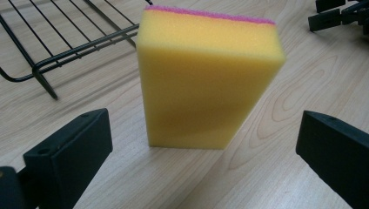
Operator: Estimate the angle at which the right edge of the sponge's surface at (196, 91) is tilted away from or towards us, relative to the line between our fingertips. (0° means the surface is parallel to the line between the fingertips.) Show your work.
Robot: Normal (right, down, forward): [-0.01, 0.81, -0.59]
Line between the fingertips: [1.00, 0.00, 0.00]
Result: 1 deg towards
